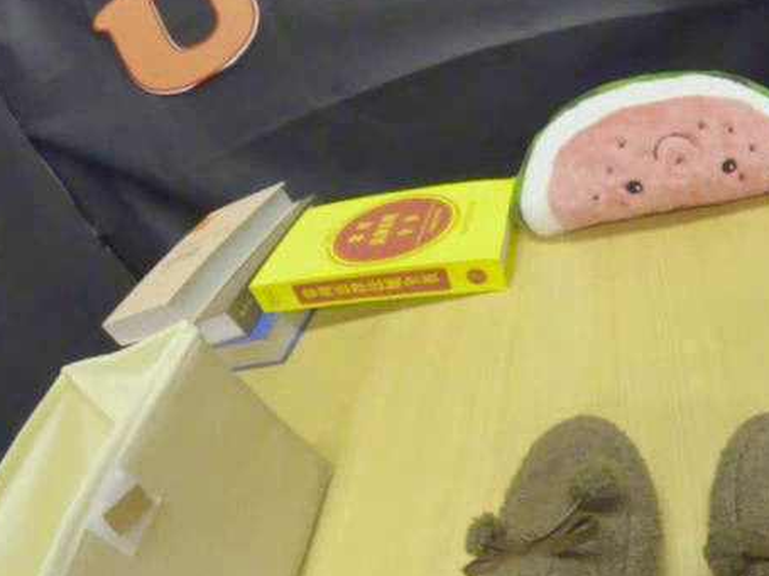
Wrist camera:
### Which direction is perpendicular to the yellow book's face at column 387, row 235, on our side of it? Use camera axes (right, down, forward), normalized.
x=-0.34, y=-0.77, z=-0.55

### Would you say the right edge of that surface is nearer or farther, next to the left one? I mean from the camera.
nearer

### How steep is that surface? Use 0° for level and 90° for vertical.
8°

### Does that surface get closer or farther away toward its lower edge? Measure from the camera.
closer

